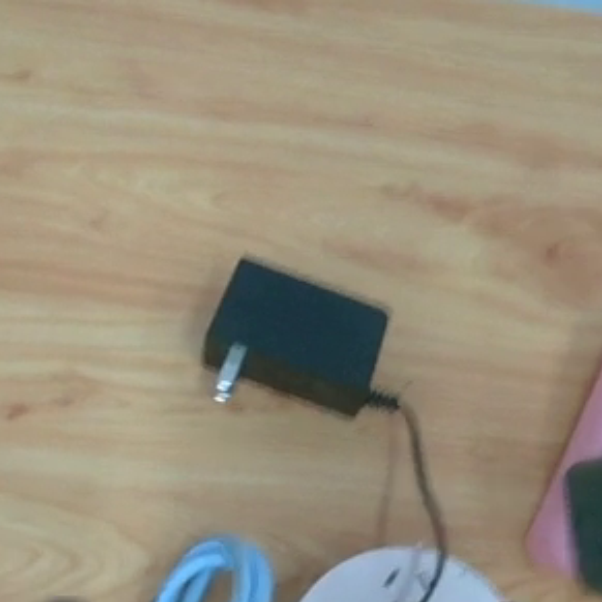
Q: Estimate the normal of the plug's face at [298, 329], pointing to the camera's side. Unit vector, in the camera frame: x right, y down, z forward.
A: x=0.15, y=-0.48, z=-0.87
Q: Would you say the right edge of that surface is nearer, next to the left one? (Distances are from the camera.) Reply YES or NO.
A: NO
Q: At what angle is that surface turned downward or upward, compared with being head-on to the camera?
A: up by 27°
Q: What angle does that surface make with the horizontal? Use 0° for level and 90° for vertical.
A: 1°
